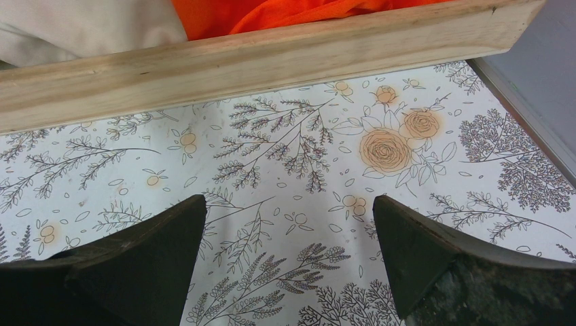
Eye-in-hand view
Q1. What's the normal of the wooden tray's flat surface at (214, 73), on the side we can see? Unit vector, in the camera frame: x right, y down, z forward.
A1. [0.17, 0.85, -0.50]

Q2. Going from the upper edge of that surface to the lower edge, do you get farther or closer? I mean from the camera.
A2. farther

